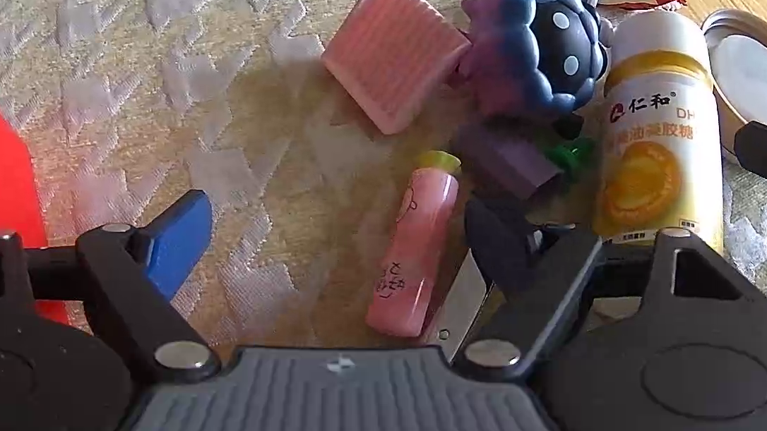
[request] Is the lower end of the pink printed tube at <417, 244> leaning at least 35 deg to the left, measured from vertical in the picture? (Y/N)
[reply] N
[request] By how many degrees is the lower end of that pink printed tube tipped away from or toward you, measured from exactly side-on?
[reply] toward by 15 deg
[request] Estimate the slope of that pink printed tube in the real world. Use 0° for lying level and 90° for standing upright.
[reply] 5 deg
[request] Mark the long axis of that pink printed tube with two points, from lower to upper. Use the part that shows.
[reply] <389, 335> and <443, 152>
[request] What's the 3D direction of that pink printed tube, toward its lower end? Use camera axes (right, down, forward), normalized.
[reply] [-0.29, 0.91, -0.29]
